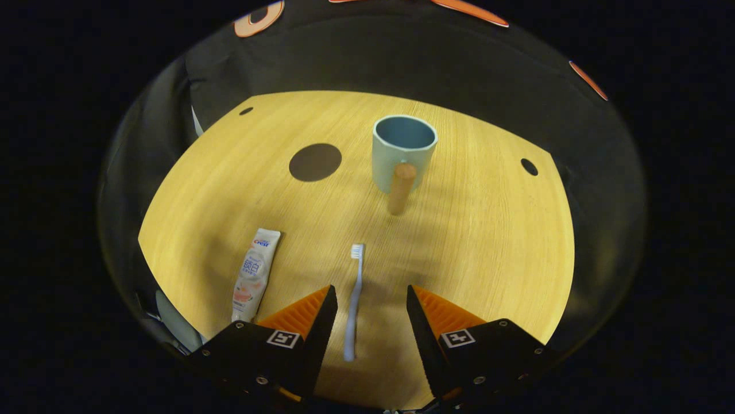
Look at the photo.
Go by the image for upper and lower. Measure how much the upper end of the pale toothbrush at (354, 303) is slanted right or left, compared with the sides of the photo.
8 degrees right

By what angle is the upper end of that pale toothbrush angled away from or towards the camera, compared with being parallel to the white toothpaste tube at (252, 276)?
1 degree towards

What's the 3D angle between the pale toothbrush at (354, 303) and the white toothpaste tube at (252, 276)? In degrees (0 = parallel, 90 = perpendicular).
4 degrees

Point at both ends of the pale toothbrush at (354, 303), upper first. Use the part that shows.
(362, 244) and (347, 361)

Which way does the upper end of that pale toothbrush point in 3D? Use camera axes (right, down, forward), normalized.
[0.11, -0.87, 0.48]

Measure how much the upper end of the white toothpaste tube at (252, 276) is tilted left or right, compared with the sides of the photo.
16 degrees right

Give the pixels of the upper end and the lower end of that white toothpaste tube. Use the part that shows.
(270, 228) and (242, 324)

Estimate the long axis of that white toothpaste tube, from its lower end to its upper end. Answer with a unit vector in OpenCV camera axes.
[0.18, -0.85, 0.50]

